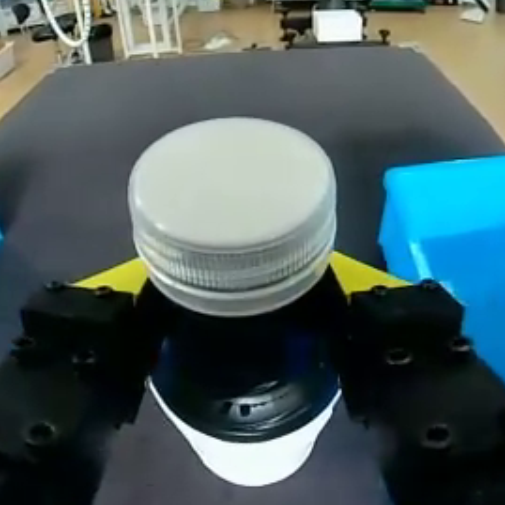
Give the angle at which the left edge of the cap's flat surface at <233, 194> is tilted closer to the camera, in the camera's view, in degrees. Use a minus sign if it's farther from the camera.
-3
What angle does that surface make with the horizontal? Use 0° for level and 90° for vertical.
10°
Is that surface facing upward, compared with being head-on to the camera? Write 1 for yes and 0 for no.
1
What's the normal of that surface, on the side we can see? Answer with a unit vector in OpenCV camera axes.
x=-0.01, y=-0.54, z=-0.84
